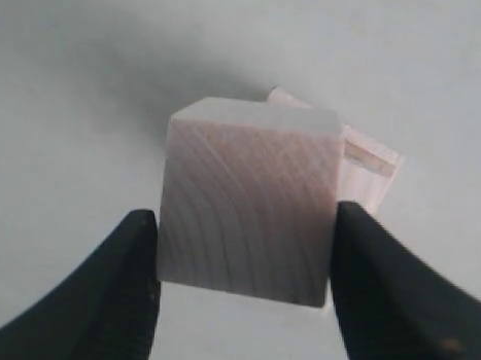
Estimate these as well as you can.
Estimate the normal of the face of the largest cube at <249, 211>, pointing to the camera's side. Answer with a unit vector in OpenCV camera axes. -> [-0.16, 0.20, -0.97]
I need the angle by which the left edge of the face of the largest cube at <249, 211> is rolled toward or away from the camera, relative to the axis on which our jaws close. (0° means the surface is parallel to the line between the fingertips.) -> away from the camera by 11 degrees
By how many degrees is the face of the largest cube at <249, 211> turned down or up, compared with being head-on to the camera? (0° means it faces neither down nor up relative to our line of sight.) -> down by 15 degrees
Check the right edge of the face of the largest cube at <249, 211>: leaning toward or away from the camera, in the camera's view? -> toward the camera
